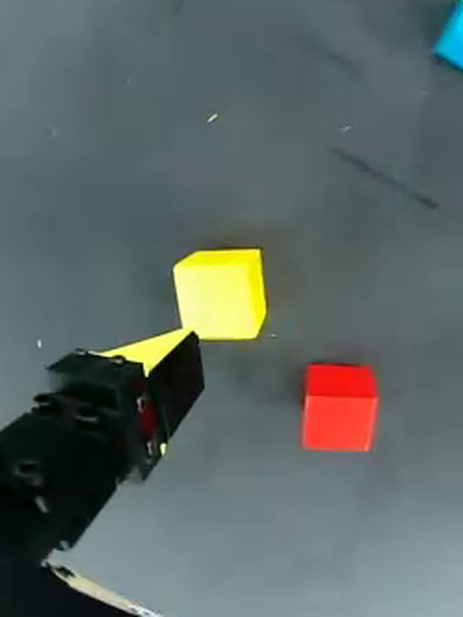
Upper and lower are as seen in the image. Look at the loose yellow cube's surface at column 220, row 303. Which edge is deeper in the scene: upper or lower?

lower

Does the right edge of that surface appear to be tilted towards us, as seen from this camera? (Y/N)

Y

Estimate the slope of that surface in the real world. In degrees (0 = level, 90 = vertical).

2°

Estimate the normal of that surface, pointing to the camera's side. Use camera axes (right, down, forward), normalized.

(-0.20, 0.32, -0.93)

